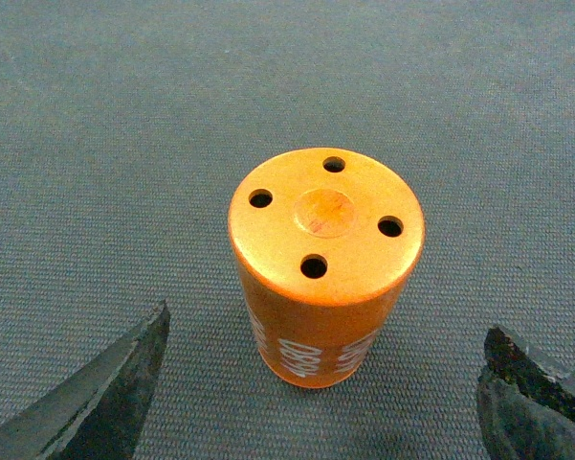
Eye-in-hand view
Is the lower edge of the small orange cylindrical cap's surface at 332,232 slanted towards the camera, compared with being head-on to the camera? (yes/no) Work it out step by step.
Normal (right, down, forward): [0.00, -0.58, -0.82]
Result: yes
